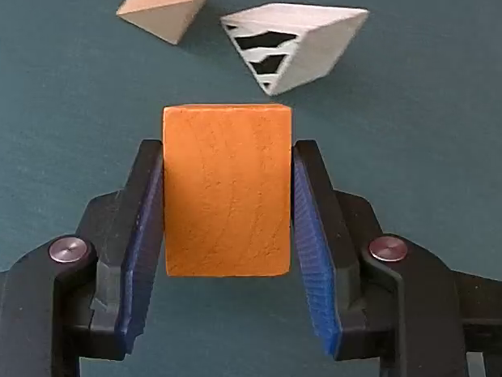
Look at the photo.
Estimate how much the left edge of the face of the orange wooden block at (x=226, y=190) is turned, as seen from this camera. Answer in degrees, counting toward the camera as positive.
-3
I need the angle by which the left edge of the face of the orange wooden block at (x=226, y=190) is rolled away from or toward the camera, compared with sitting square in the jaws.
away by 3°
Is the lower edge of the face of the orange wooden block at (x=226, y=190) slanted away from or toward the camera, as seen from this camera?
away
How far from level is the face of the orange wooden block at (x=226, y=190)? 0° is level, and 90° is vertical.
39°
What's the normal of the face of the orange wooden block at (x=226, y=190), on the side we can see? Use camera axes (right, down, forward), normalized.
[-0.01, 0.21, -0.98]
